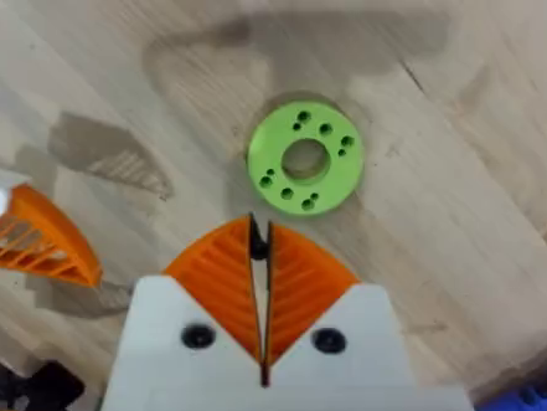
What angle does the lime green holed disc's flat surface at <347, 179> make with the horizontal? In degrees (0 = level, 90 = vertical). 1 deg
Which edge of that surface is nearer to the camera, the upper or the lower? upper
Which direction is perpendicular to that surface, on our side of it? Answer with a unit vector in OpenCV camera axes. [0.03, 0.36, -0.93]
